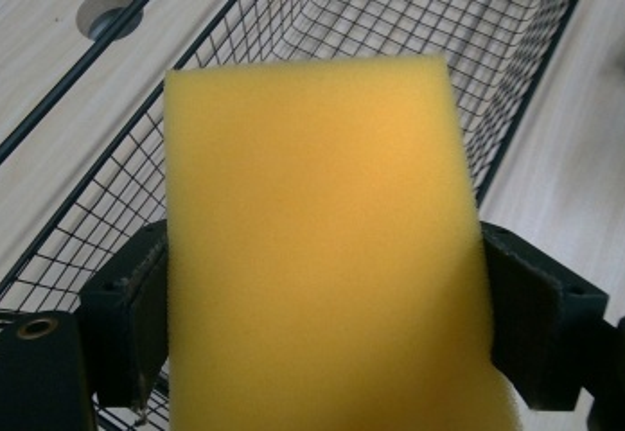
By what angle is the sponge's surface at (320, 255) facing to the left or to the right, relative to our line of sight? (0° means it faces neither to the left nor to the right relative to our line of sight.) 6° right
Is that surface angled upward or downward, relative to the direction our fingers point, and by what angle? 28° up
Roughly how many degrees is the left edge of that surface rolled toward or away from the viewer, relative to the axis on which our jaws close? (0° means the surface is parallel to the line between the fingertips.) 1° toward
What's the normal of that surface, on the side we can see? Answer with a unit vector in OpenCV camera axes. (0.09, -0.18, -0.98)
